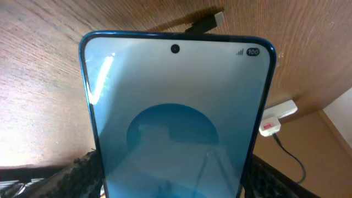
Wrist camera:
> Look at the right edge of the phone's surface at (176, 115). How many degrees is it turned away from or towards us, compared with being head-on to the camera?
3 deg towards
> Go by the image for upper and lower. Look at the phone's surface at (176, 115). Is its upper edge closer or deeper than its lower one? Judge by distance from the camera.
Closer
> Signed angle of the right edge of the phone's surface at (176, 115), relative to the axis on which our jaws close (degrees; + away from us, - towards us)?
-2
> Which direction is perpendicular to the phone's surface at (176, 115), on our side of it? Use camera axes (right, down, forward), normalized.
(-0.04, 0.39, -0.92)
